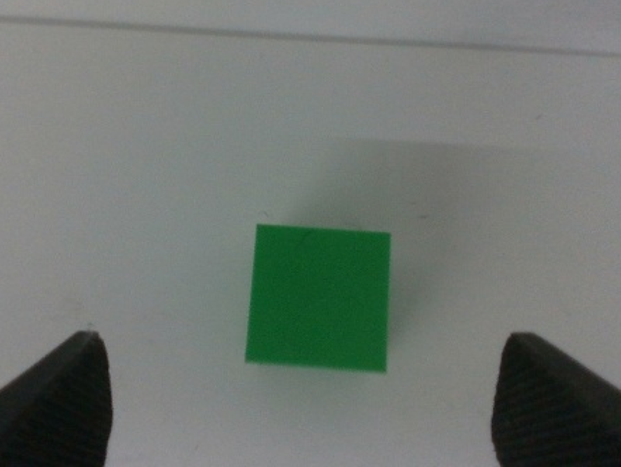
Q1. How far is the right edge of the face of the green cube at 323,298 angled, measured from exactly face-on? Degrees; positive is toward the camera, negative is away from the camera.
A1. -3

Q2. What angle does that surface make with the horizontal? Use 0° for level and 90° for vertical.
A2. 3°

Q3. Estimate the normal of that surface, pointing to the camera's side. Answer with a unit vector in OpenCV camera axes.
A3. (0.04, -0.12, -0.99)

